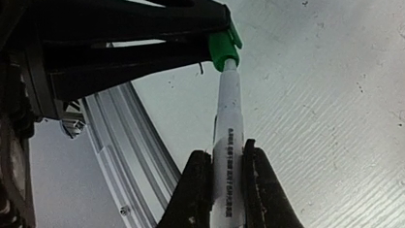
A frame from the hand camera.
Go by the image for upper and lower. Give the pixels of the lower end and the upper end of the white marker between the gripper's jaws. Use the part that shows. x=225, y=227 and x=230, y=59
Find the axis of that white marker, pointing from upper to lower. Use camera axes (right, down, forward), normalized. (-0.08, 0.67, -0.74)
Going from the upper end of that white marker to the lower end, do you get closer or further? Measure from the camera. Closer
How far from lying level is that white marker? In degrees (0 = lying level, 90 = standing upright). 35°
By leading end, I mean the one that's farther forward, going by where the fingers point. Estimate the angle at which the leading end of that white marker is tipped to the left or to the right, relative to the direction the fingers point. 2° right
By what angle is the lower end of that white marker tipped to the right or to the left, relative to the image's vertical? 1° left
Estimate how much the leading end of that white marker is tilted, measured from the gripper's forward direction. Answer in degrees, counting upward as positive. -5
